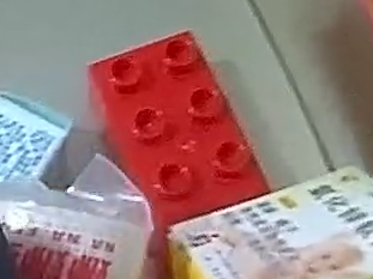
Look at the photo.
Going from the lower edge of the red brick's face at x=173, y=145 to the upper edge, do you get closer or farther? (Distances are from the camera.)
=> farther
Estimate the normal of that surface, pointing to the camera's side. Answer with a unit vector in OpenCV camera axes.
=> [0.11, -0.45, -0.89]
